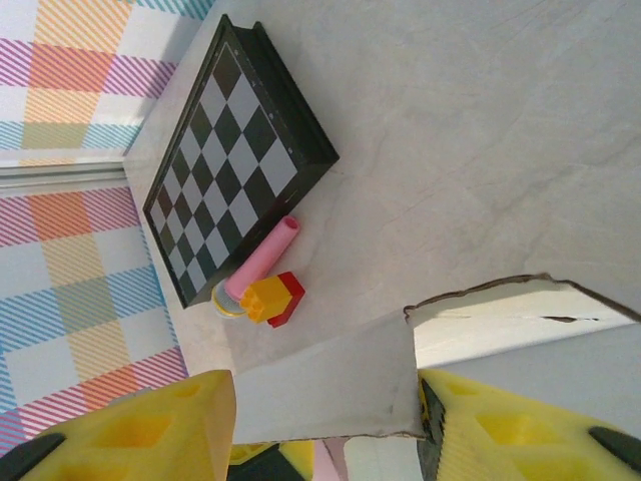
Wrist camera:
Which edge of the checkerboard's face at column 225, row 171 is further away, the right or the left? The left edge.
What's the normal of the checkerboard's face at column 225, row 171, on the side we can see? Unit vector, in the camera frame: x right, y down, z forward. (-0.71, 0.19, -0.68)
